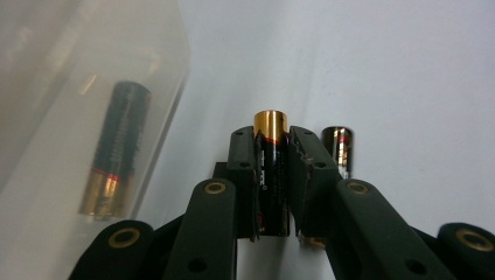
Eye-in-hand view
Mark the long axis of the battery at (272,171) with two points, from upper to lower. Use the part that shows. (269,110) and (275,236)
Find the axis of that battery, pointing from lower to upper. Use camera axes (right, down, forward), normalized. (-0.02, -0.96, 0.27)
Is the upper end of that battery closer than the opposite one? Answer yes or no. no
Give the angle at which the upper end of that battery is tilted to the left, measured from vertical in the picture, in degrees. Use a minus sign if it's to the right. 3
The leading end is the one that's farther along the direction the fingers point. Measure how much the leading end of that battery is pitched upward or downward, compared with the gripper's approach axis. up by 57°
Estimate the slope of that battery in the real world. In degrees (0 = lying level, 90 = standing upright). 6°
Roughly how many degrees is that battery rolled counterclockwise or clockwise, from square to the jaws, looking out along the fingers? CCW by 1°
